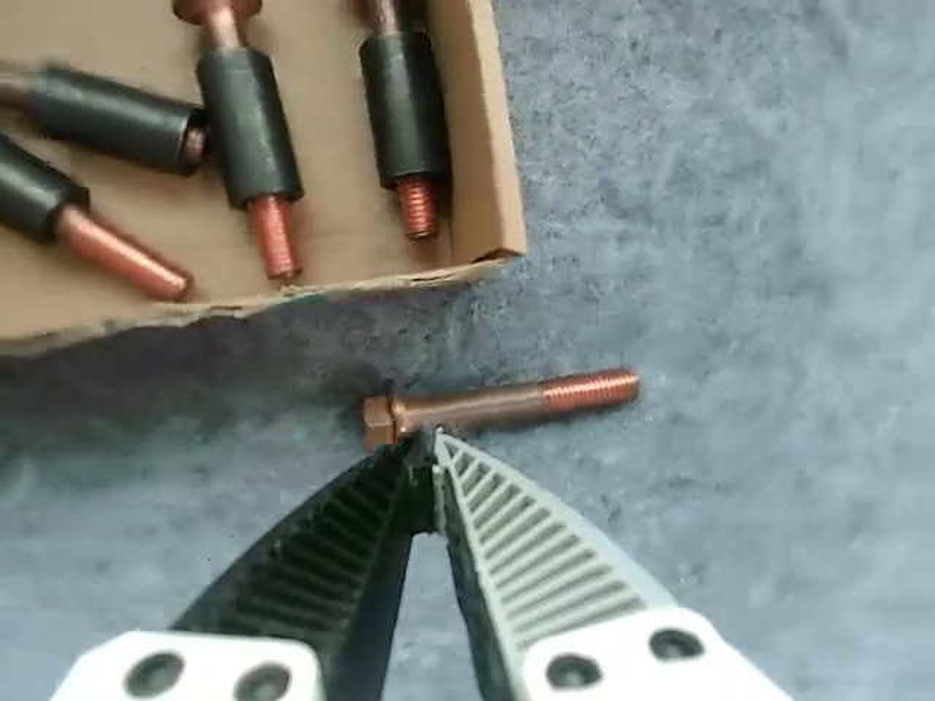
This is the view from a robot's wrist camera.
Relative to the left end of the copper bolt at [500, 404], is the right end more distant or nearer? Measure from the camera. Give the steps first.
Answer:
Ends: right [639, 384]; left [363, 423]
Axis, left to right (right, down, forward): x=0.96, y=-0.11, z=0.24
Result: More distant
